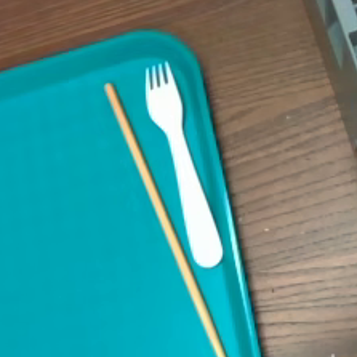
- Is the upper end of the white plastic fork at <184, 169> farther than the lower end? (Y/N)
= Y
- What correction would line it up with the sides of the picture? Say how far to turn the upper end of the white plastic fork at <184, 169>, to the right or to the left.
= Turn it right by 16°.
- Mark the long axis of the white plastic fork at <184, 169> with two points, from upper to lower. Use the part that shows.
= <154, 65> and <212, 267>
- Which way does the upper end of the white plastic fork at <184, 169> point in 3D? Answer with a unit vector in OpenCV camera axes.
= (-0.25, -0.92, 0.31)
